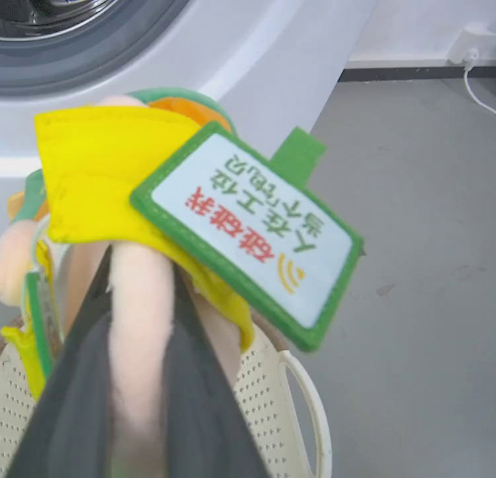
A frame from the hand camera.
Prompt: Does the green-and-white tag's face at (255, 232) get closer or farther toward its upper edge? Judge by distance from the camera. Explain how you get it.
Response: Normal (right, down, forward): (0.44, -0.42, -0.80)
Result: farther

